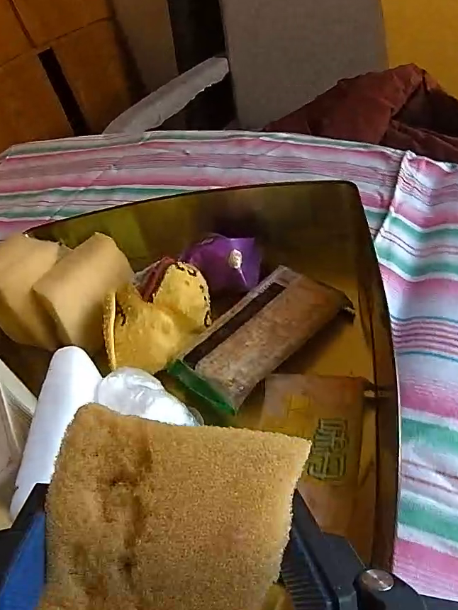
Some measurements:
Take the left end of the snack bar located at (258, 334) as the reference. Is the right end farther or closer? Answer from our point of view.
Farther
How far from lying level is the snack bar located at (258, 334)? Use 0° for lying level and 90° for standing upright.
1°
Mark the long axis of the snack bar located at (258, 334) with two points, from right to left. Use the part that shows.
(328, 271) and (186, 395)
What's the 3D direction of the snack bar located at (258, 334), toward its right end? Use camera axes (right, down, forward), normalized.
x=0.71, y=-0.57, z=0.42
